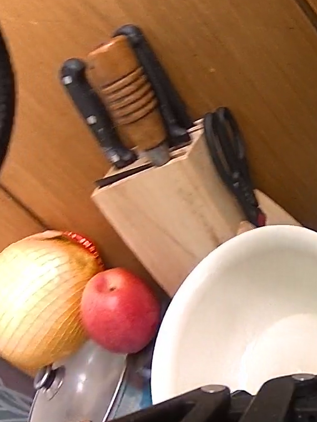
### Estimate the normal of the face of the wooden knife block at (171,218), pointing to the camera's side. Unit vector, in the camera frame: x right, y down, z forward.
(-0.35, 0.63, -0.69)

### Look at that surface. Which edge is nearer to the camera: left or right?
right

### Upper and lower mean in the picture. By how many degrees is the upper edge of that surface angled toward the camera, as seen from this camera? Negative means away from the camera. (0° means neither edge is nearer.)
43

